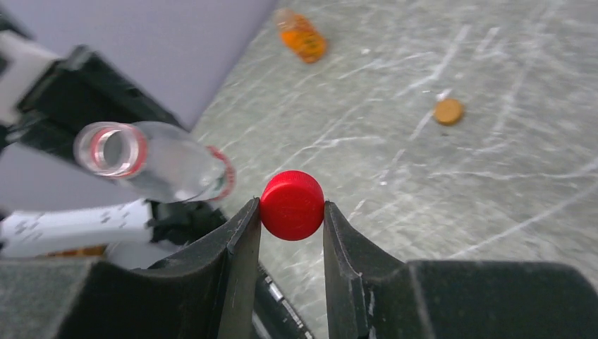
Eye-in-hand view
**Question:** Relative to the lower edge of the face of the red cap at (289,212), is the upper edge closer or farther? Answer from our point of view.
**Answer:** Closer

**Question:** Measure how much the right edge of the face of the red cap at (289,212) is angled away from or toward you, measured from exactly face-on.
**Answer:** Toward me by 2°

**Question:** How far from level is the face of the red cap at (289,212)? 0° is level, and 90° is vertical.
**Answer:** 50°

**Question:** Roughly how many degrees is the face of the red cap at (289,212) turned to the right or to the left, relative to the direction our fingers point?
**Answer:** To the right by 1°

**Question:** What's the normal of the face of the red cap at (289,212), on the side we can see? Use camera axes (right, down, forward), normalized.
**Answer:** x=0.00, y=0.35, z=-0.94

